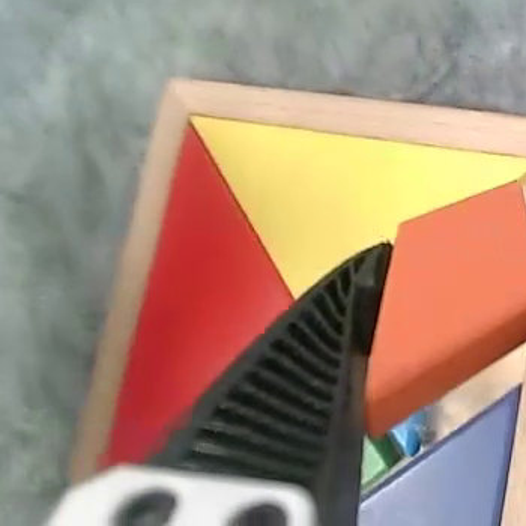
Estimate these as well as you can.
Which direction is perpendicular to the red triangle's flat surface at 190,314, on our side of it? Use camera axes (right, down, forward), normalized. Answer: [-0.54, -0.09, -0.84]
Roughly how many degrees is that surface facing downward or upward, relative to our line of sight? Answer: 3 degrees upward
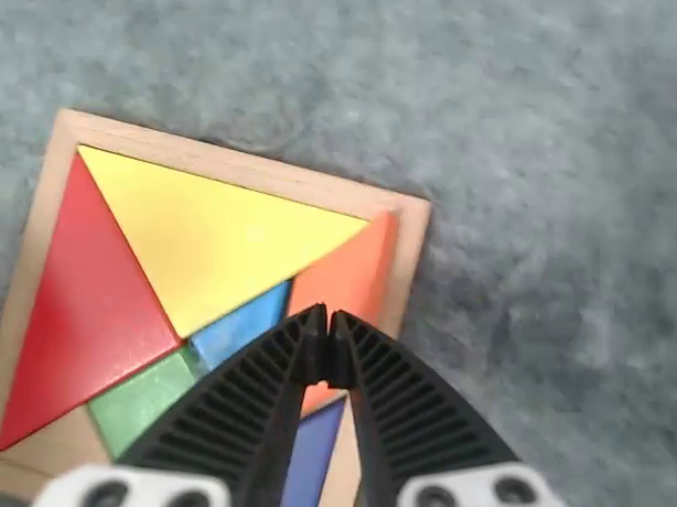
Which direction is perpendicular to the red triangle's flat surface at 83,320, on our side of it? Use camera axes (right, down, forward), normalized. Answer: [-0.17, -0.04, -0.98]
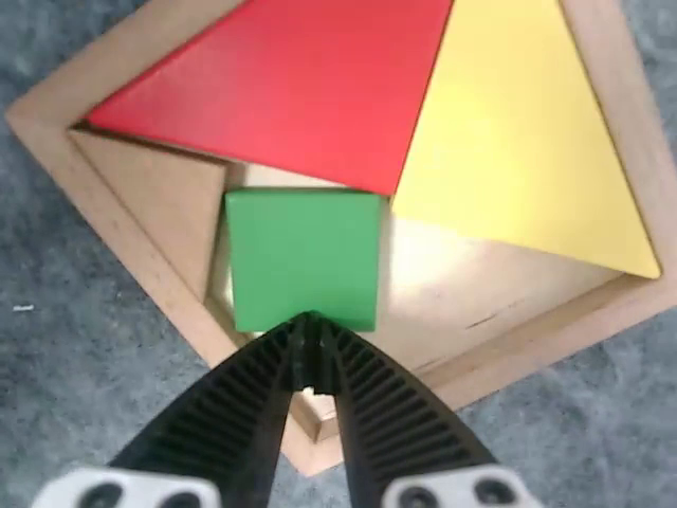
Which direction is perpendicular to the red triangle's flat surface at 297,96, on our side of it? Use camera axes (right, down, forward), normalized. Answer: [0.00, 0.33, -0.94]
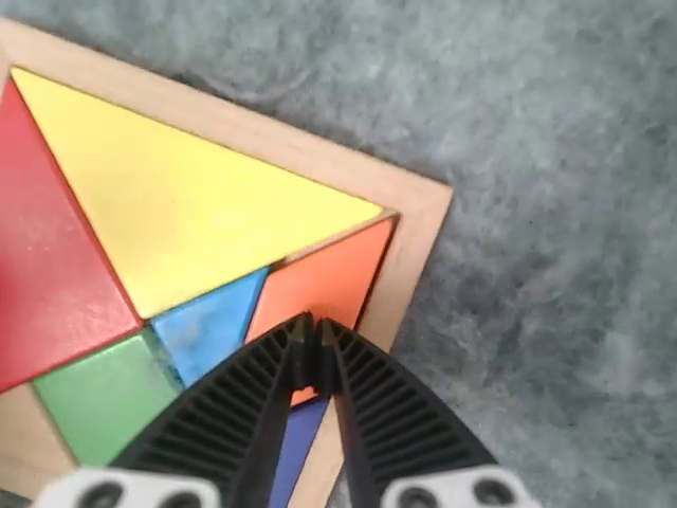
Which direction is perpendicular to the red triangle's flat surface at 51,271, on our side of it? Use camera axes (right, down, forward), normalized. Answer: [-0.06, 0.14, -0.99]
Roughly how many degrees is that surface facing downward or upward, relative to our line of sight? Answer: 12 degrees downward
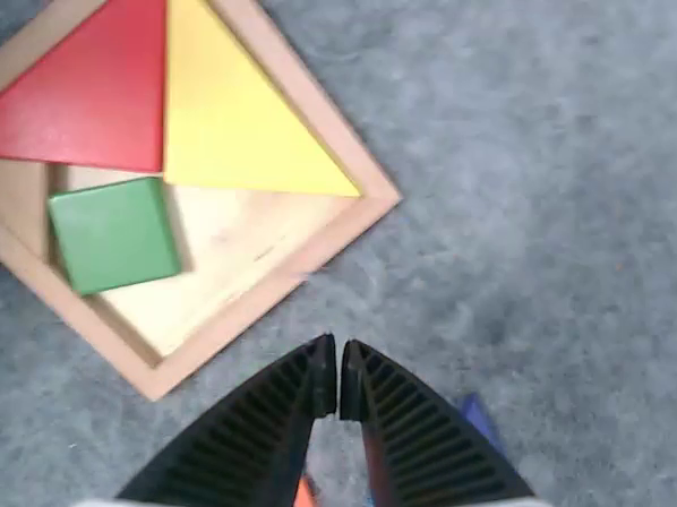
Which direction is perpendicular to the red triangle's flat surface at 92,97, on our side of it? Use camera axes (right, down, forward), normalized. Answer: [0.06, 0.14, -0.99]
